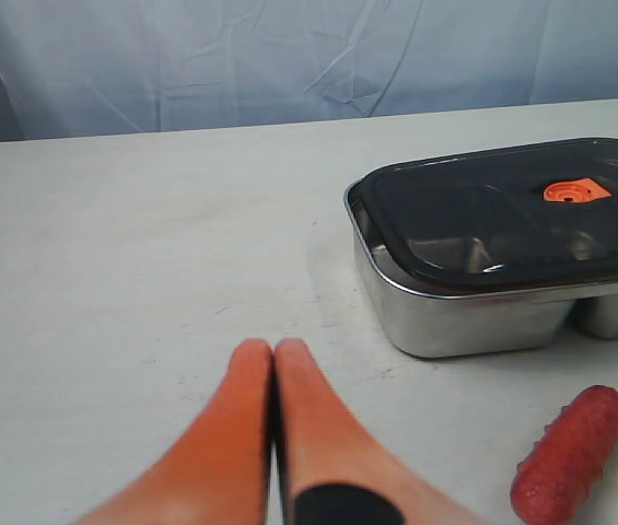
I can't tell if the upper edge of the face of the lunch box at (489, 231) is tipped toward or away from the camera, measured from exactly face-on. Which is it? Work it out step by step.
Normal (right, down, forward): (-0.11, -0.79, -0.61)
Result: Away
